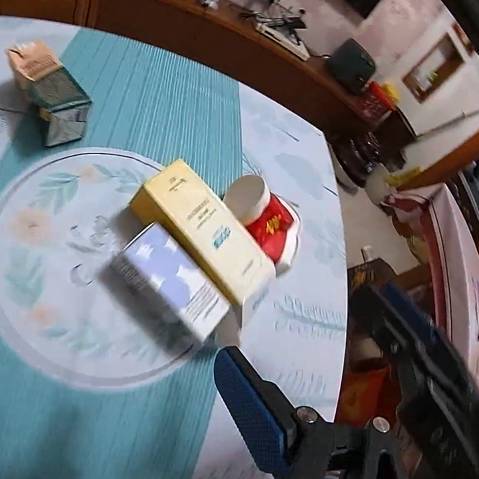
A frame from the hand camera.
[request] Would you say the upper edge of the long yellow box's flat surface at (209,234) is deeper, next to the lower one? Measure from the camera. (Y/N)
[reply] Y
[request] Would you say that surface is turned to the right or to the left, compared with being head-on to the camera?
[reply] to the right
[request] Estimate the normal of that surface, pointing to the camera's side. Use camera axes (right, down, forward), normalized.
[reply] (0.59, -0.34, -0.73)
